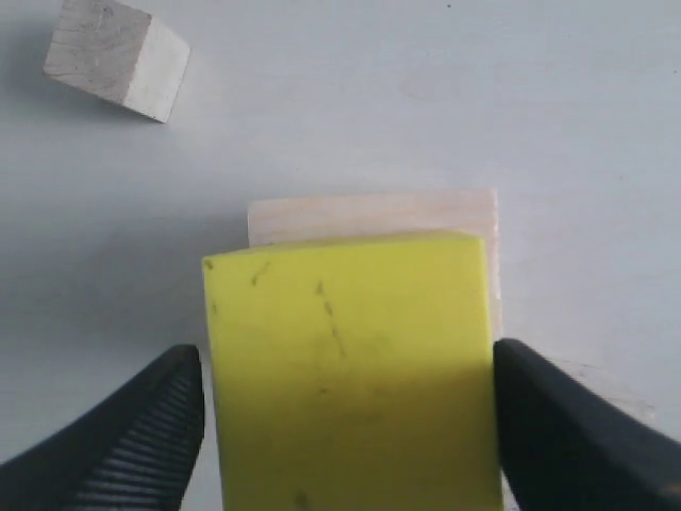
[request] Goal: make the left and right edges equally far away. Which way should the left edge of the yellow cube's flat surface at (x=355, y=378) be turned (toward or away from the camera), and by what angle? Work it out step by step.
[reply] Normal (right, down, forward): (-0.09, 0.05, -0.99)
Result: Turn it toward the camera by 4°
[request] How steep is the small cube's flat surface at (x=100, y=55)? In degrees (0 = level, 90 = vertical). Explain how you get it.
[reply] Normal (right, down, forward): (-0.08, 0.11, -0.99)
Up: (-0.10, 0.08, -0.99)
Result: 2°
